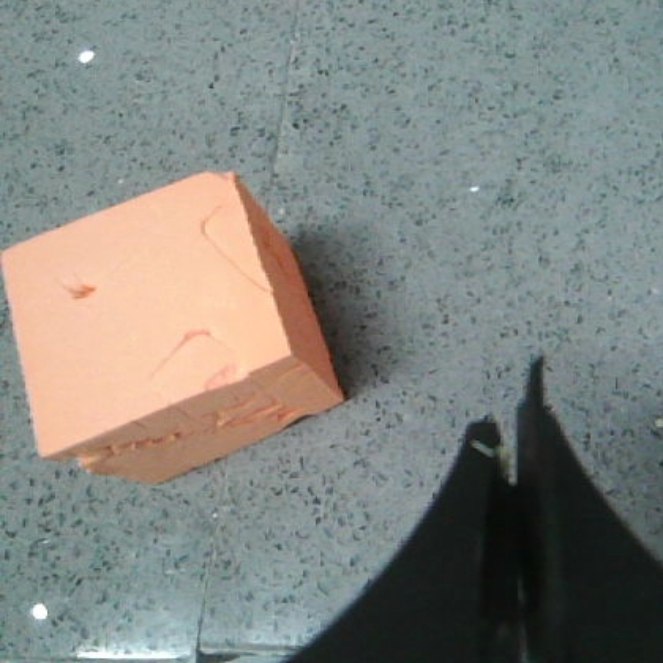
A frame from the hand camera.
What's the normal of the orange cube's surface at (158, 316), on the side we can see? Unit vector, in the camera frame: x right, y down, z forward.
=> x=-0.23, y=-0.30, z=-0.93
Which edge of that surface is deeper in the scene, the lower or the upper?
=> the upper edge
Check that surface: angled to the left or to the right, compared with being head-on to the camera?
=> to the left
